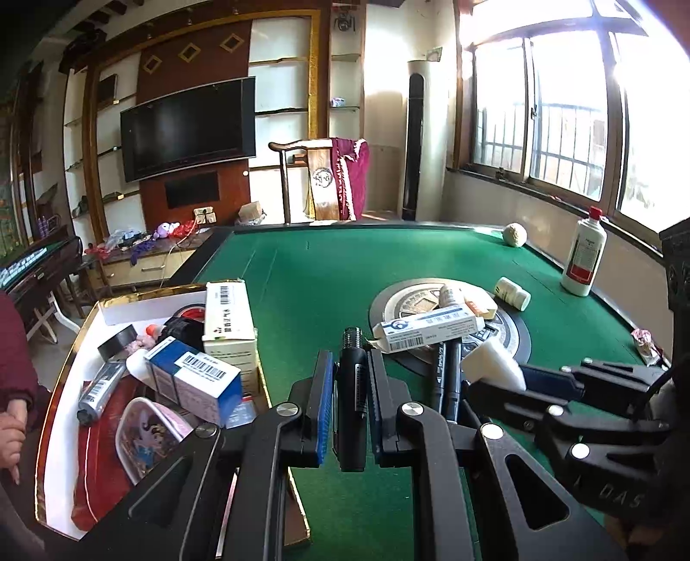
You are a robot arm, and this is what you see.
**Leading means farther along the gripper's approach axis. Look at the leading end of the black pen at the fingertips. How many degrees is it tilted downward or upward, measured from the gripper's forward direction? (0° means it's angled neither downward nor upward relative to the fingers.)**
44° up

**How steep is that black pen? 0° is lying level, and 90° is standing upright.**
27°

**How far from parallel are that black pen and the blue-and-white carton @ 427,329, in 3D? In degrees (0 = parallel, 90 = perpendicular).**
78°

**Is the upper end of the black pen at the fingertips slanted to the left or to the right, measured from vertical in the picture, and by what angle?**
1° right

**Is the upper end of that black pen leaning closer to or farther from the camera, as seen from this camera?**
Farther

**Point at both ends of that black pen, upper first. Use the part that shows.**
353,327 and 350,472

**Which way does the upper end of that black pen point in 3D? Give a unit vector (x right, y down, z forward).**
x=0.03, y=-0.83, z=0.56

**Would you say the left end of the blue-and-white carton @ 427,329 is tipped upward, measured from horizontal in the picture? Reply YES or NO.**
NO

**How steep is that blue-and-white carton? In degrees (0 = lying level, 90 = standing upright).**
10°

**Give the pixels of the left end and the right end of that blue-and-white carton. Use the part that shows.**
371,341 and 483,314

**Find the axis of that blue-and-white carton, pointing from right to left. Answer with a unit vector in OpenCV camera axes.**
x=-0.98, y=0.19, z=-0.03

